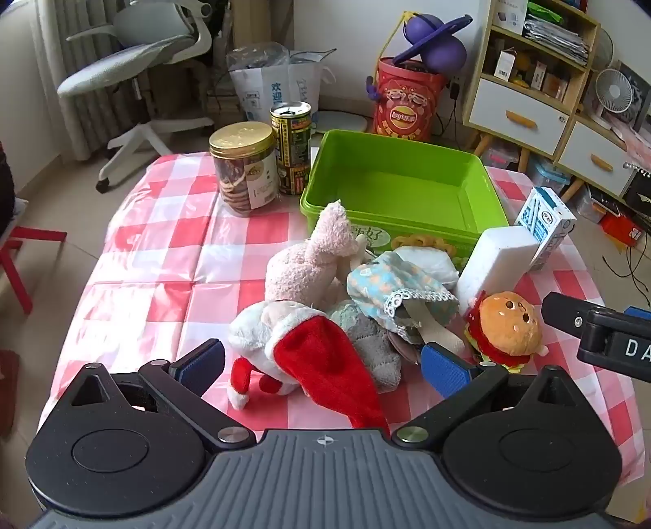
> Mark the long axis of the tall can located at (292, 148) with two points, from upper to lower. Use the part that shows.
(291, 101) and (293, 195)
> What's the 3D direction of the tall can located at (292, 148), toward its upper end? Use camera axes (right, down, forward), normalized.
[0.04, -0.66, -0.75]
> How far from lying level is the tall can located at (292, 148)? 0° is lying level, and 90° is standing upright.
88 deg.
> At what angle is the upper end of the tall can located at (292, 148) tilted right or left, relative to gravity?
1 deg right.
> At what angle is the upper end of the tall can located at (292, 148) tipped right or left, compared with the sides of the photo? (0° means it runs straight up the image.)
2 deg left.
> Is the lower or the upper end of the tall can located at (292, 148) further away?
Lower.
